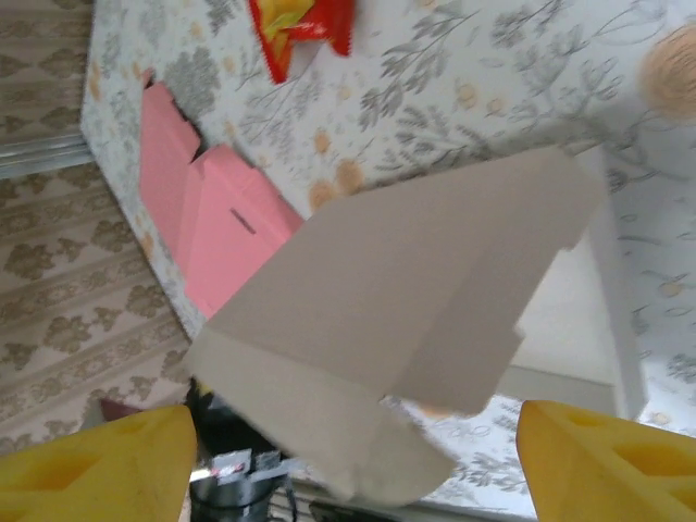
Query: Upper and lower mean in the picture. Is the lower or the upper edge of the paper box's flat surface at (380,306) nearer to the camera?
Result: lower
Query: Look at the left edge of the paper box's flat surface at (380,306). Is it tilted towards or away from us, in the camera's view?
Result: away
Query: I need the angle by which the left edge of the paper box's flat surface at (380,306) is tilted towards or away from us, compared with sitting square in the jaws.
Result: away by 33°
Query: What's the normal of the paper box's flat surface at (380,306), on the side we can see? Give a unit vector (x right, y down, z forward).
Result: (-0.57, -0.73, -0.39)
